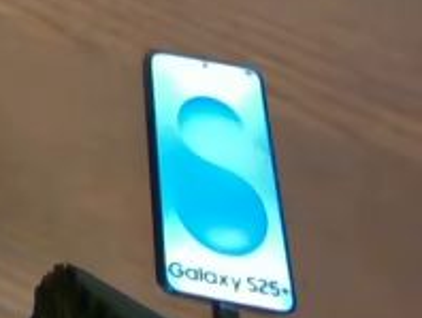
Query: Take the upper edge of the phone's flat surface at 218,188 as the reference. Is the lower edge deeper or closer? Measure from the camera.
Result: Closer
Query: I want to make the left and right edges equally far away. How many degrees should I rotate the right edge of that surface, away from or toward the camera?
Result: Turn it 35 deg toward the camera
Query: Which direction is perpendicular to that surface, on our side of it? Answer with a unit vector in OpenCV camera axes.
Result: (0.54, -0.33, -0.77)
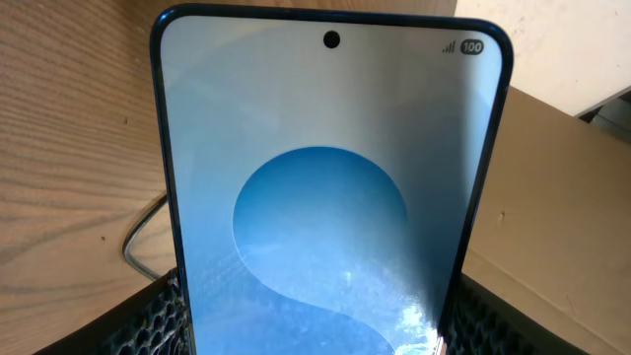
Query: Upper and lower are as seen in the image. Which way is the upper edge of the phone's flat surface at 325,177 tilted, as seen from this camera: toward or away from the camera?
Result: Toward the camera
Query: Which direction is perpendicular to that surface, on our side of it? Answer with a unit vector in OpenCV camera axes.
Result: (-0.02, 0.33, -0.94)
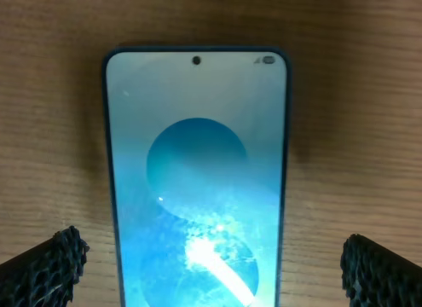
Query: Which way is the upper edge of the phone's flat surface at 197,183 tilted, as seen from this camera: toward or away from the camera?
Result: Toward the camera
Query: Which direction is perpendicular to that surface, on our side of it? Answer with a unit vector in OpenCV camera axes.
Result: (0.03, 0.20, -0.98)
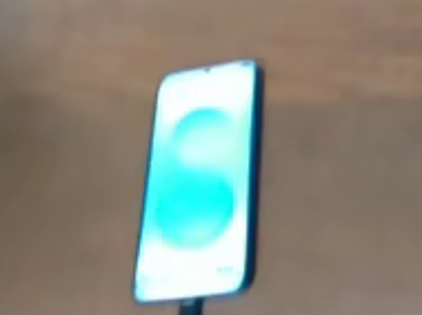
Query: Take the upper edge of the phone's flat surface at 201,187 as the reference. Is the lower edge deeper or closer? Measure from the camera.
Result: Closer
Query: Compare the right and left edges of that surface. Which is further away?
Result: The left edge
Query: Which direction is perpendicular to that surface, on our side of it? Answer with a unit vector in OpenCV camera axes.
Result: (-0.43, -0.42, -0.80)
